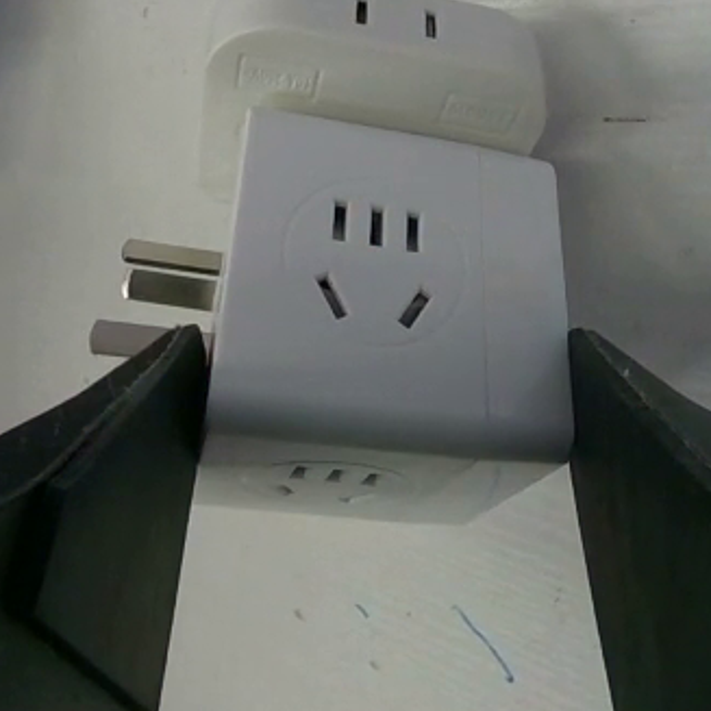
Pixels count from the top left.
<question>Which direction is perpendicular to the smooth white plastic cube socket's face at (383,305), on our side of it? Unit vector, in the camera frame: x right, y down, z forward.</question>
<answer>x=0.23, y=-0.35, z=-0.91</answer>
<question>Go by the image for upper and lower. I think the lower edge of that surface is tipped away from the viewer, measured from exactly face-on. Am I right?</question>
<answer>No</answer>
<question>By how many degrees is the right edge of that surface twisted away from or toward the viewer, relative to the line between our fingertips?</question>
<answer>Away by 16°</answer>
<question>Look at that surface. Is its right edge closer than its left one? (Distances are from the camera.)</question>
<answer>No</answer>
